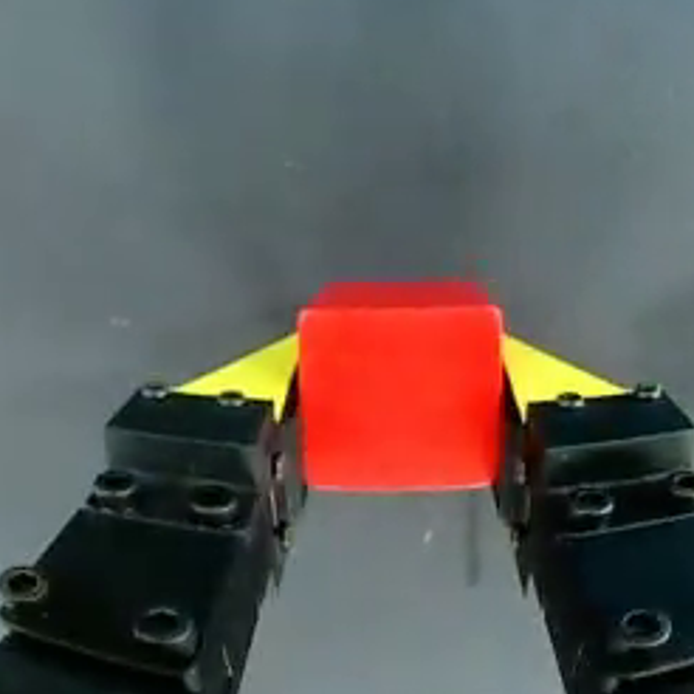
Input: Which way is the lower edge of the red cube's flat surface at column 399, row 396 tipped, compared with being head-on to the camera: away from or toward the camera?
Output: Away.
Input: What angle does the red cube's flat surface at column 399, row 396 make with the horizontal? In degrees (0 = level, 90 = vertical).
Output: 8°.
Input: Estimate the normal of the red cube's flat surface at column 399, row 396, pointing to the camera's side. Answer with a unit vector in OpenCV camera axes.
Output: (-0.16, 0.17, -0.97)
